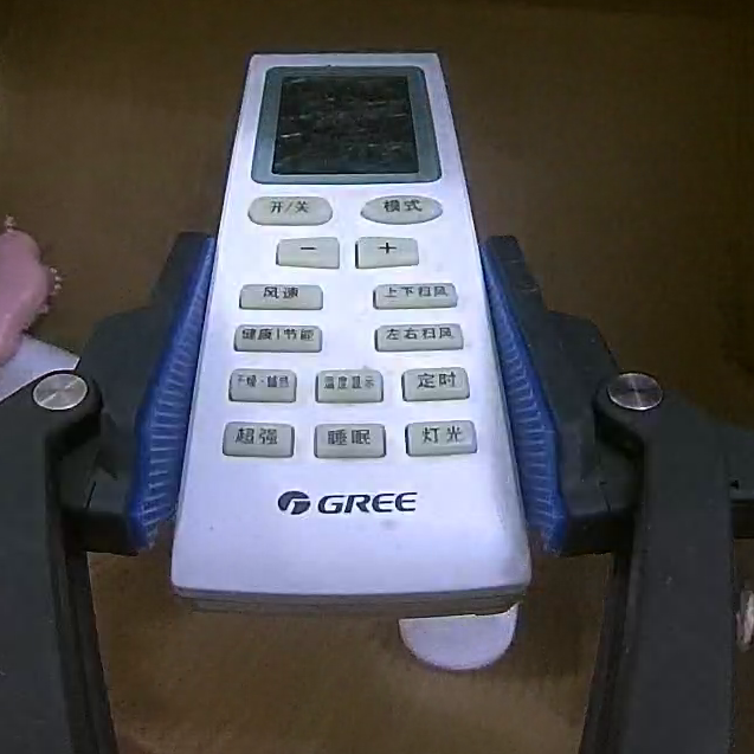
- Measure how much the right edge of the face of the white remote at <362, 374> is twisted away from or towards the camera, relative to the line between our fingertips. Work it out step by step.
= Normal (right, down, forward): x=0.01, y=-0.54, z=-0.84
Line between the fingertips: x=1.00, y=-0.01, z=0.04
Result: towards the camera by 1°
